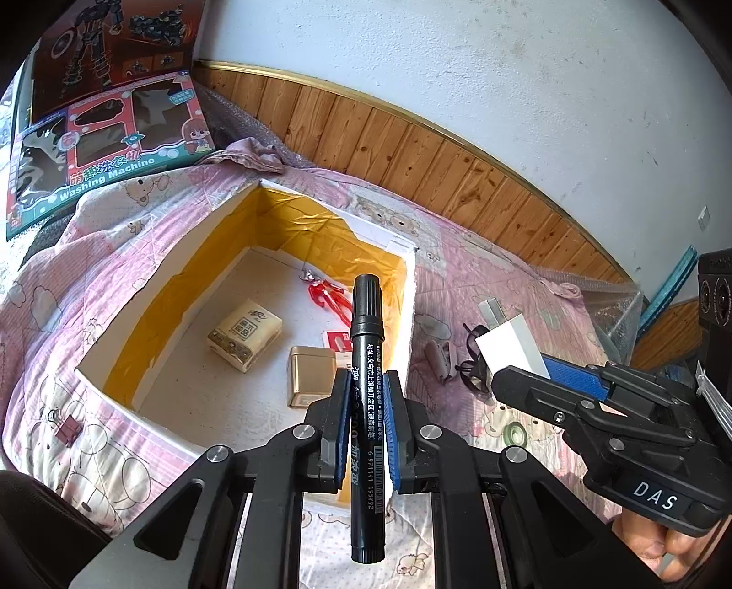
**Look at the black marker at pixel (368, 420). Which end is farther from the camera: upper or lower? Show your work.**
Ends: upper (369, 274); lower (366, 564)
Axis, lower to upper (right, down, forward): [0.01, -0.84, 0.54]
Result: The upper end

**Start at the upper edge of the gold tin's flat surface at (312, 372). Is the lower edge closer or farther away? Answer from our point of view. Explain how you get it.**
Normal (right, down, forward): [0.39, -0.58, -0.71]
Result: Closer

